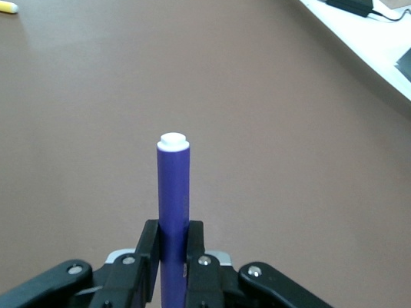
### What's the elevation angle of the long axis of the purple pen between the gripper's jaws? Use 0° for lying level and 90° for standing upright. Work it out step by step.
Ends: lower <173, 307>; upper <173, 133>
Axis, upper to lower (right, down, forward): (-0.03, 0.95, 0.32)
Up: (0.21, -0.48, -0.85)
Result: 47 degrees

